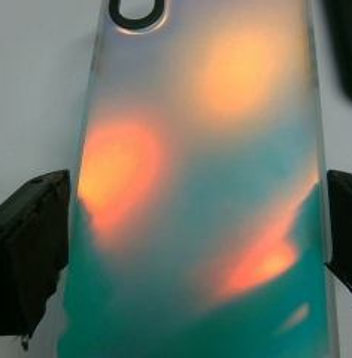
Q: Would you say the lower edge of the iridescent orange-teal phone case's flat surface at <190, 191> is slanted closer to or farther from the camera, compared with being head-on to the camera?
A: closer
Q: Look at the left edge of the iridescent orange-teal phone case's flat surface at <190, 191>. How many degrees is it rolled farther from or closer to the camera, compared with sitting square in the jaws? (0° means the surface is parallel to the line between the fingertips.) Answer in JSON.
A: {"direction": "farther", "degrees": 2}
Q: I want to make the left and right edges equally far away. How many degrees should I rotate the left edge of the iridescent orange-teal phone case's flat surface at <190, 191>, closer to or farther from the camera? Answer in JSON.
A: {"turn": "farther", "degrees": 2}
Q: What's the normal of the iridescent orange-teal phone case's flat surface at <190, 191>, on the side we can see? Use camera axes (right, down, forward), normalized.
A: (0.00, -0.25, -0.97)
